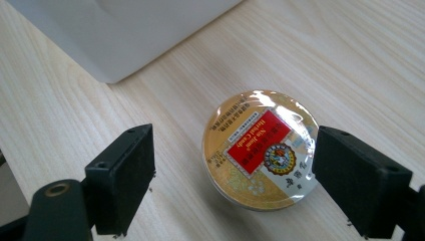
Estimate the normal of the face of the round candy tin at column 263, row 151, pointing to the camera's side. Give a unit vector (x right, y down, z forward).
[-0.03, -0.34, -0.94]
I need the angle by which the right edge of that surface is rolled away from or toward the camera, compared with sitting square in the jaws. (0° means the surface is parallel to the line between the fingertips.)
Toward by 2 degrees.
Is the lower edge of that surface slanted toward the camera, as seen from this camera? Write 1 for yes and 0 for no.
1
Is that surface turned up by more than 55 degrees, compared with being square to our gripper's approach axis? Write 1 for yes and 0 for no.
0
